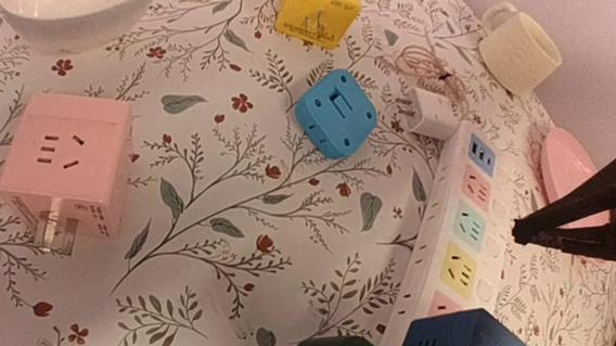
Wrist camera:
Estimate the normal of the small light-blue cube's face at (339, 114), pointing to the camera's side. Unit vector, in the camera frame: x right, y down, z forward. (0.60, -0.22, -0.77)
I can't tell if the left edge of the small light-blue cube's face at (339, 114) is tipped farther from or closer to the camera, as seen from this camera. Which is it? closer
